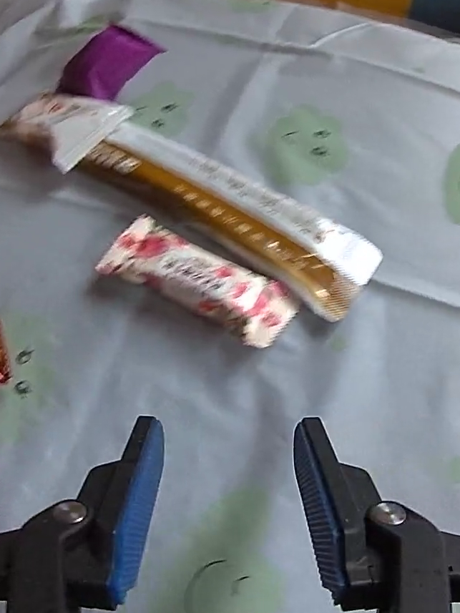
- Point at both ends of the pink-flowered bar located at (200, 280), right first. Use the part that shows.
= (288, 328) and (111, 232)
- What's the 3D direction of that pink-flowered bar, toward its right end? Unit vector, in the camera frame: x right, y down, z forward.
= [0.85, 0.47, -0.26]
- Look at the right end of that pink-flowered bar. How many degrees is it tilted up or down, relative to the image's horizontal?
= 29° down
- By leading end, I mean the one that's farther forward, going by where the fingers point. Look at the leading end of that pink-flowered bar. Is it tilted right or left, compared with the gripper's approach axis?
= Left
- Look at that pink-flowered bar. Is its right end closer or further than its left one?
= Closer
